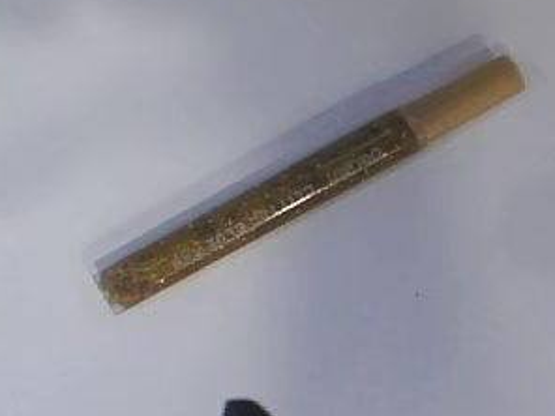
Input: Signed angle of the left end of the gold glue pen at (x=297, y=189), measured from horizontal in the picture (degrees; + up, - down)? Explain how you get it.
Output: Ends: left (x=104, y=294); right (x=519, y=69)
Result: -29
